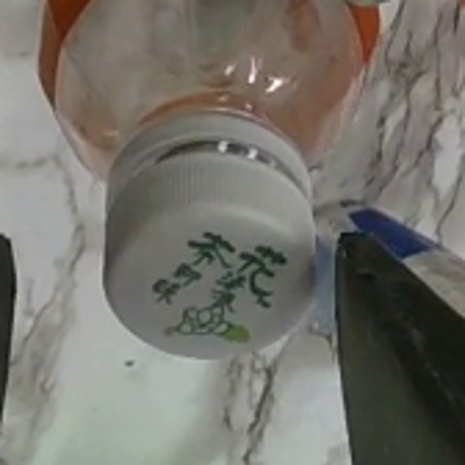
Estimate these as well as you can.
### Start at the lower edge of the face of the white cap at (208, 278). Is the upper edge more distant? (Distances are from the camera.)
No

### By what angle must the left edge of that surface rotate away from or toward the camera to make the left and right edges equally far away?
Turn it toward the camera by 3°

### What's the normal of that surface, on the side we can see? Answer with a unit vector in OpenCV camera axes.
x=-0.02, y=0.58, z=-0.81

